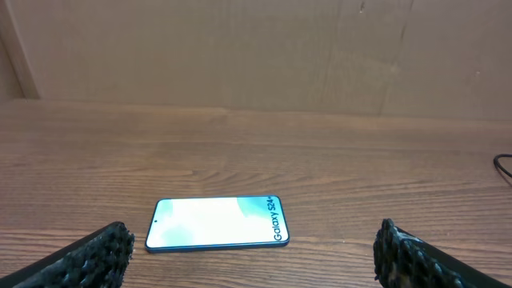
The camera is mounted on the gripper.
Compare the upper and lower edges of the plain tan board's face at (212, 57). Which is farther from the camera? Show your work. Normal (right, down, forward): x=0.01, y=0.48, z=-0.88
Result: lower
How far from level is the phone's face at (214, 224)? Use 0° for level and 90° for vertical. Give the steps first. Normal (right, down, forward): x=0.04, y=-0.85, z=-0.52
Up: x=0.04, y=-0.86, z=-0.51
Result: 1°
